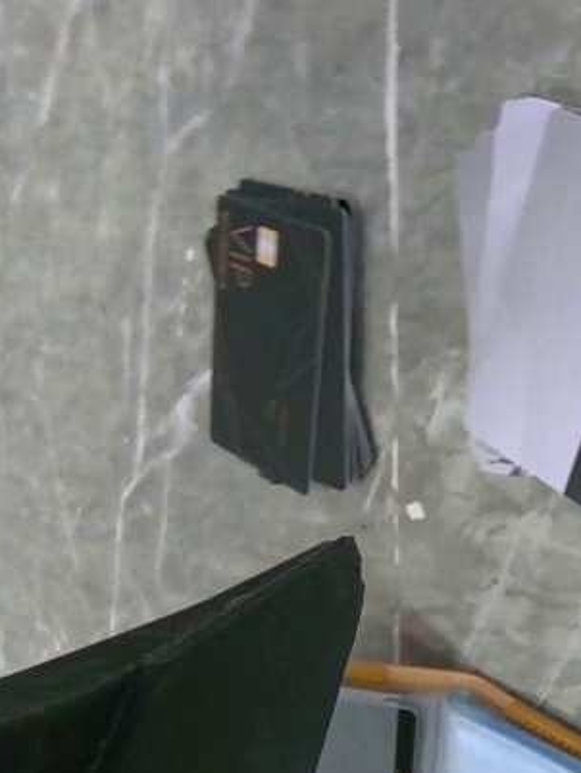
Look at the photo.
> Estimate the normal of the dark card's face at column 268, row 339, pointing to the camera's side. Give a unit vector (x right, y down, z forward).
(-0.79, 0.16, -0.59)
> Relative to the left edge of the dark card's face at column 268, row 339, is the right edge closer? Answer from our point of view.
yep
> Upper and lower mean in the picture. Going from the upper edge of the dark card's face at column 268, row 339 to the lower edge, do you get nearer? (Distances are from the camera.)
nope
